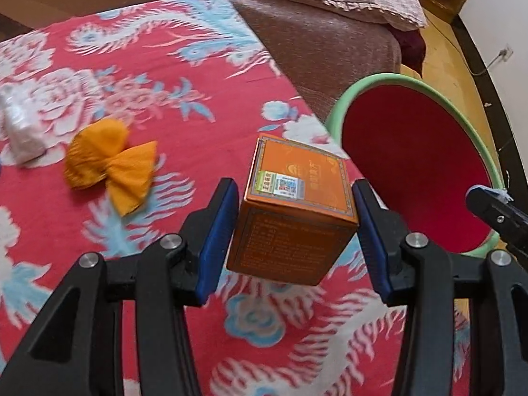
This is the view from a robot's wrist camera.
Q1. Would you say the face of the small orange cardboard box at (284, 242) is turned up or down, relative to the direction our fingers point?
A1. down

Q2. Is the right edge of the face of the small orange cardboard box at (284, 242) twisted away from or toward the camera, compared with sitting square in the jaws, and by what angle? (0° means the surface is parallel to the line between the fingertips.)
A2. 1 deg toward

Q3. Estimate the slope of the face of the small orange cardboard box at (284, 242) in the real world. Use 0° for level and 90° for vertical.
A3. 68 deg

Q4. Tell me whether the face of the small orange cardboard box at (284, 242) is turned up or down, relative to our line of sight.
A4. down

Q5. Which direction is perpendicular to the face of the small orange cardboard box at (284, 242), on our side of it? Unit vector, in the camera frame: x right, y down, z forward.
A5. [-0.10, 0.67, -0.74]

